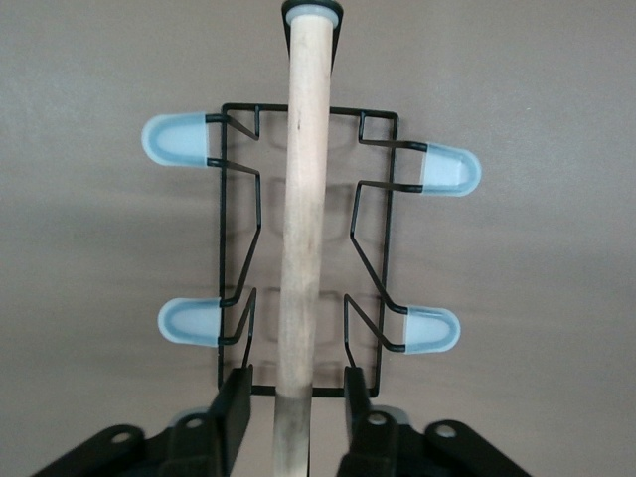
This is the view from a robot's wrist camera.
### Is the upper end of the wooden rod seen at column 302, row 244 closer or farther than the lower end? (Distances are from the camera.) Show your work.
Ends: upper column 316, row 14; lower column 287, row 476
Axis, lower to upper (right, down, forward): [0.07, -0.99, -0.13]
Result: Closer.

